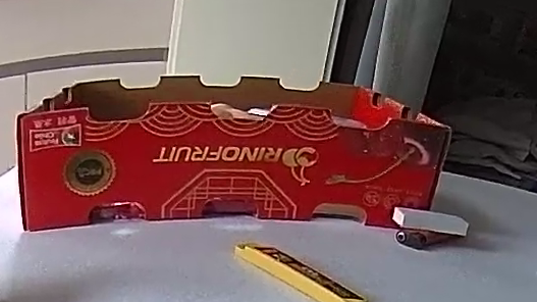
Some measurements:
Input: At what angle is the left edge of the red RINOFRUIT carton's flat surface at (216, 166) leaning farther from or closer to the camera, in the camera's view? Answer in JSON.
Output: {"direction": "closer", "degrees": 4}
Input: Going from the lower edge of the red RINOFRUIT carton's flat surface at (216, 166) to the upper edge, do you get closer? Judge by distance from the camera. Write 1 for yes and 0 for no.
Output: 1
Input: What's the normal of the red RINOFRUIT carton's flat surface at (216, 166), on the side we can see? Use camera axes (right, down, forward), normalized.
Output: (0.13, 0.23, -0.97)
